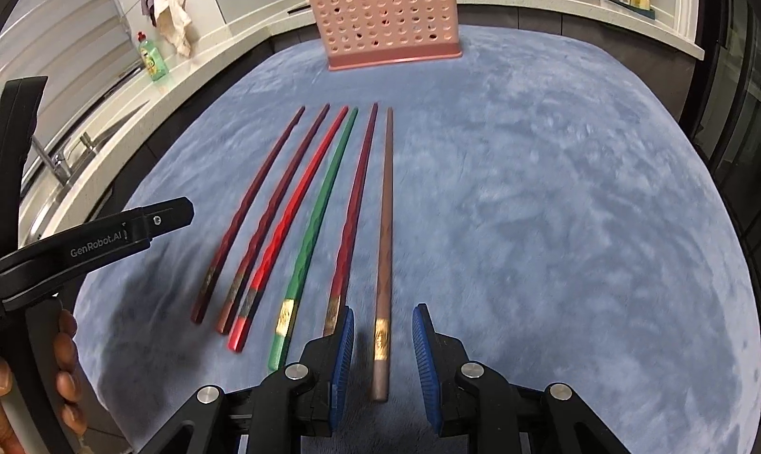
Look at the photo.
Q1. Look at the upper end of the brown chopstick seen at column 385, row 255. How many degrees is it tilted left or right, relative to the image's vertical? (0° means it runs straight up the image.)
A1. Right by 2 degrees.

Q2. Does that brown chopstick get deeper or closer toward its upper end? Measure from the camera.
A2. Deeper.

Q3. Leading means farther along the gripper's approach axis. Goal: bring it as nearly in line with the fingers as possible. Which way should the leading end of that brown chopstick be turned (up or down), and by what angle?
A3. Turn it down by 39 degrees.

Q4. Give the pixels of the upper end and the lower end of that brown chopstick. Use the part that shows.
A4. column 390, row 107 and column 379, row 402

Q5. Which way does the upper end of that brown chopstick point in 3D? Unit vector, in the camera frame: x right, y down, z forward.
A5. x=0.04, y=-0.78, z=0.63

